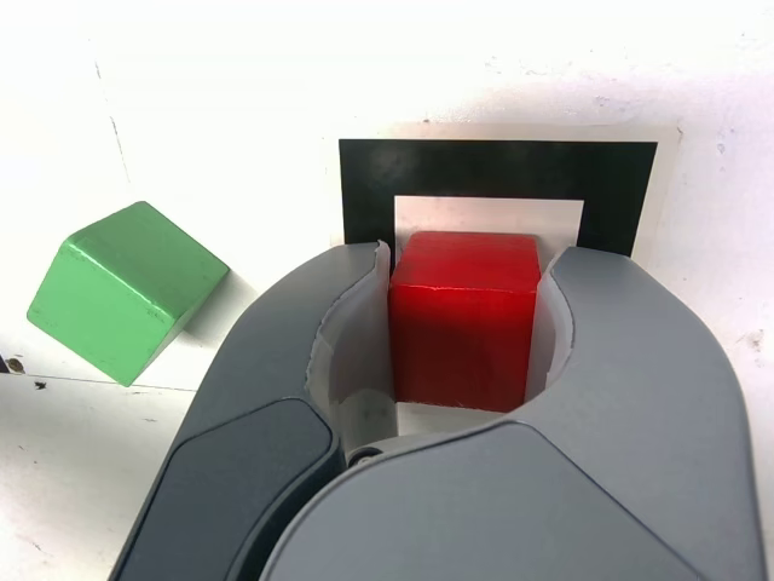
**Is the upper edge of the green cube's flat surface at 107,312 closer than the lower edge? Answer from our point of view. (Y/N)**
Y

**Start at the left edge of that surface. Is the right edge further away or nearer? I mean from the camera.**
Nearer.

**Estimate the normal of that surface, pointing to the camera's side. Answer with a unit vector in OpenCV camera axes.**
[-0.11, 0.45, -0.89]

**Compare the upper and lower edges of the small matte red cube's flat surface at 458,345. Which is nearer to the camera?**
Upper.

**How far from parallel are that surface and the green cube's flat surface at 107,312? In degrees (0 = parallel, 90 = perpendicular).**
10 deg.

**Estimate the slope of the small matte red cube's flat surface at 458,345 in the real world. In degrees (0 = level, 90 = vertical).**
9 deg.

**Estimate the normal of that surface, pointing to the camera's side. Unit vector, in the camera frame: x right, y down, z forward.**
[-0.22, 0.33, -0.92]

